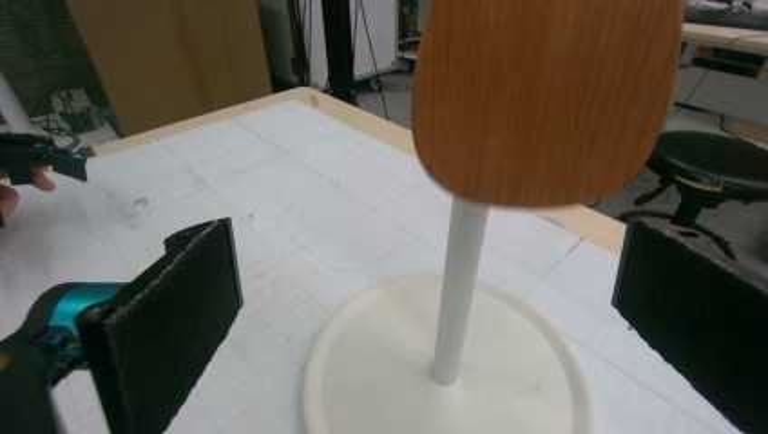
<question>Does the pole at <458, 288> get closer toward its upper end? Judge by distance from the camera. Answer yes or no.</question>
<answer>yes</answer>
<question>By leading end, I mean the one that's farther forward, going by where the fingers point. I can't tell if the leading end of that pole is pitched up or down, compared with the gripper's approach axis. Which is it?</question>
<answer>down</answer>
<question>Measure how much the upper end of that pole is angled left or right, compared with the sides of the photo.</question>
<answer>right by 9°</answer>
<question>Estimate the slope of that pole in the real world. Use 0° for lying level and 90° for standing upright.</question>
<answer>88°</answer>
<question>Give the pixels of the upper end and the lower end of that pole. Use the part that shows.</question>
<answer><471, 198> and <443, 384></answer>
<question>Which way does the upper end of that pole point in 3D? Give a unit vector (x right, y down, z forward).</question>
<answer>x=0.00, y=-0.81, z=-0.58</answer>
